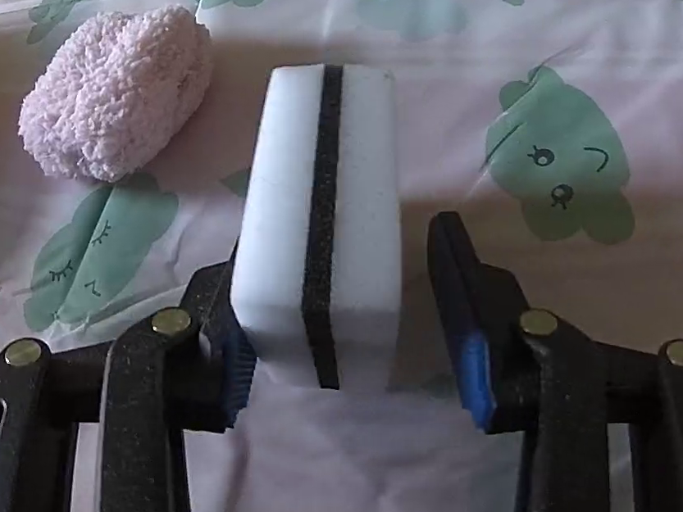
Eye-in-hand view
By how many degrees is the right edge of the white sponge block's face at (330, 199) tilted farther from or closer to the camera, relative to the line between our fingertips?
Farther by 6 degrees

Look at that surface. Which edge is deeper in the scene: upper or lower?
Upper

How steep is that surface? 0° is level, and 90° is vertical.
16 degrees

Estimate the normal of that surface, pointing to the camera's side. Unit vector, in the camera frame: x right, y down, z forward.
(0.09, -0.42, -0.90)

